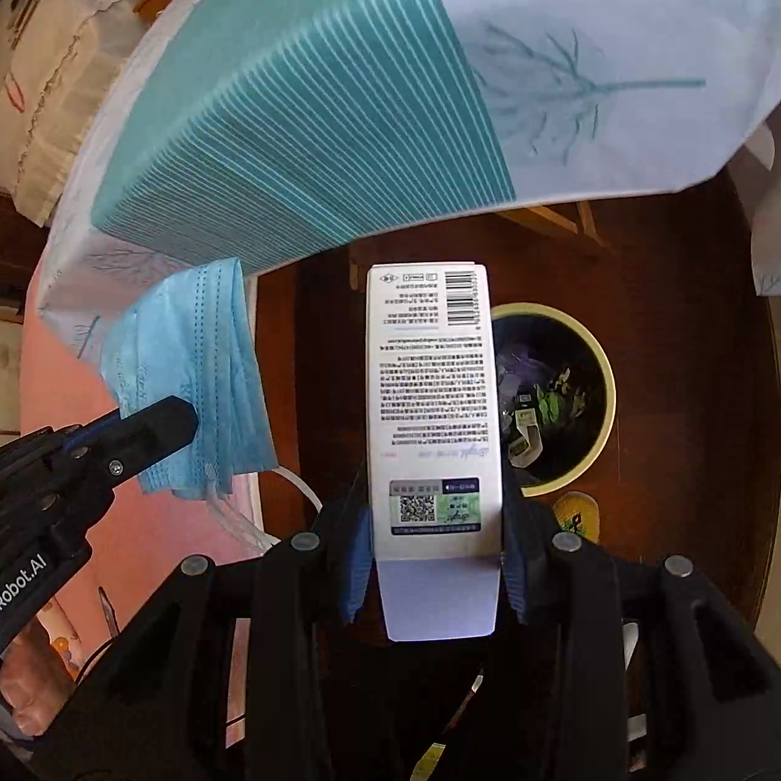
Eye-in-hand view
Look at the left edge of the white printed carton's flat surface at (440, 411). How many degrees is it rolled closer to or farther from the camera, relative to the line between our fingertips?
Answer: closer by 4°
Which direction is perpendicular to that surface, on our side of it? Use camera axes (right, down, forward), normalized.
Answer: x=-0.06, y=-0.12, z=-0.99
